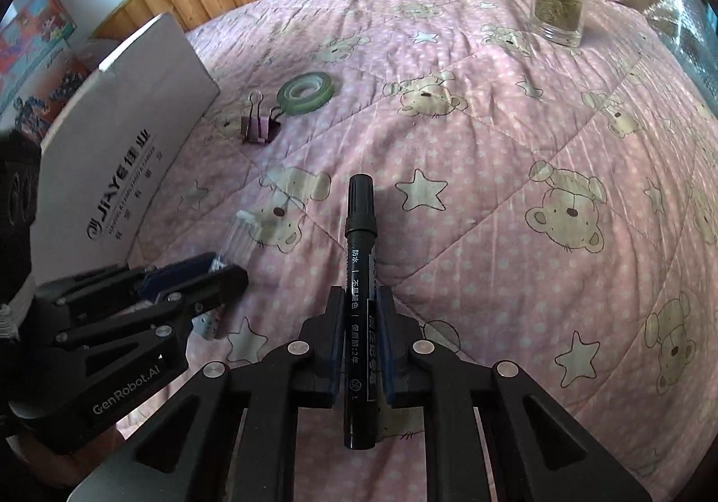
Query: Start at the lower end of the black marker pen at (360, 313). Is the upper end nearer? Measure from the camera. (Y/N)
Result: N
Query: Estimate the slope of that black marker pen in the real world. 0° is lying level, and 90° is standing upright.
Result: 5°.
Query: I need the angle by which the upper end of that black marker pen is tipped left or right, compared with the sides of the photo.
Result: 0°.
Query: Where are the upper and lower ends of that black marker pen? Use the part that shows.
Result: (359, 174) and (360, 449)
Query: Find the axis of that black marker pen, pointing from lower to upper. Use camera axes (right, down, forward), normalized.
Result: [0.00, -0.90, 0.43]
